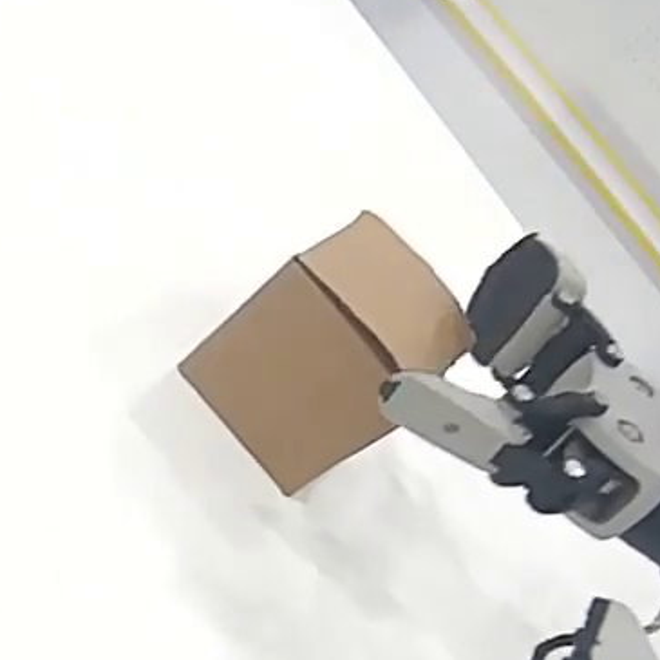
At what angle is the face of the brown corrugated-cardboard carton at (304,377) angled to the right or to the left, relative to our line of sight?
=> 22 degrees to the left
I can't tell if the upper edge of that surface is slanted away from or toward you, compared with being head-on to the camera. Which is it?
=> Toward me
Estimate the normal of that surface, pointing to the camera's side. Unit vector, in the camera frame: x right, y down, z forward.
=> [-0.32, 0.36, -0.87]
